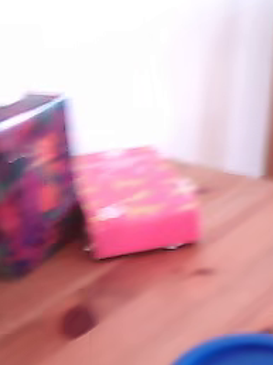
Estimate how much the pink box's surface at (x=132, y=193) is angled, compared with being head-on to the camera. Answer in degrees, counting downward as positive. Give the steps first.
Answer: Normal (right, down, forward): (-0.09, -0.92, -0.37)
Result: -67
